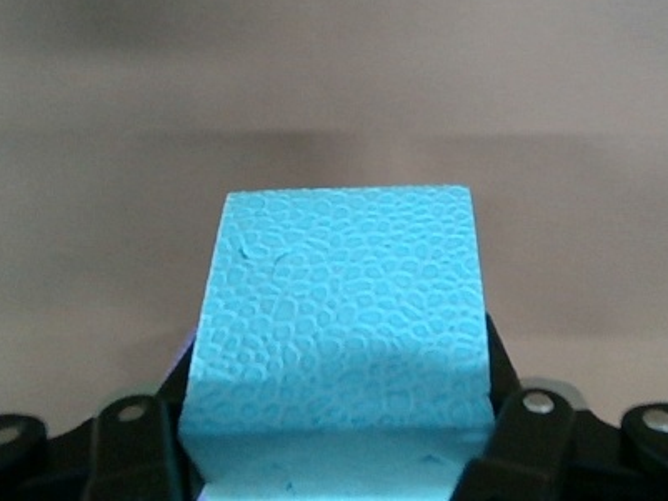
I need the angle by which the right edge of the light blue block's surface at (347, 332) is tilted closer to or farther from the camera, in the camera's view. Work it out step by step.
Normal (right, down, forward): x=-0.08, y=-0.62, z=-0.78
Result: closer to the camera by 5 deg
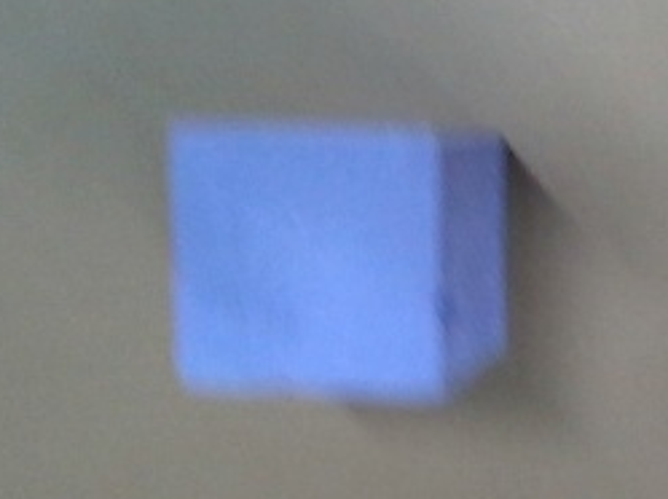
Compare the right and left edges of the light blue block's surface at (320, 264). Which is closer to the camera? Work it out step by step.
Normal (right, down, forward): x=-0.40, y=0.08, z=-0.91
Result: the right edge
